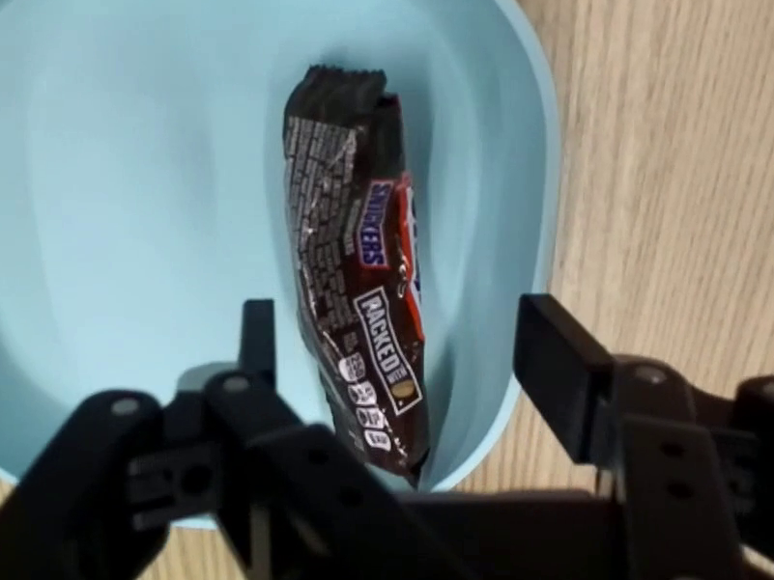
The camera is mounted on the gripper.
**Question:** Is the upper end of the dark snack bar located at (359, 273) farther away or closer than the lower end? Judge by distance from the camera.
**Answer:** closer

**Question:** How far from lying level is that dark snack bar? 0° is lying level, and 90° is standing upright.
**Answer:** 4°

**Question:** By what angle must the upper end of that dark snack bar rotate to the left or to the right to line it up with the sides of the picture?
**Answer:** turn it 8° right

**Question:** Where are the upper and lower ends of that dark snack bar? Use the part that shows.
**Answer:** (329, 63) and (390, 488)

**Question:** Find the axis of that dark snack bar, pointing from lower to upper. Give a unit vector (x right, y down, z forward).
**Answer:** [-0.11, -0.91, -0.40]

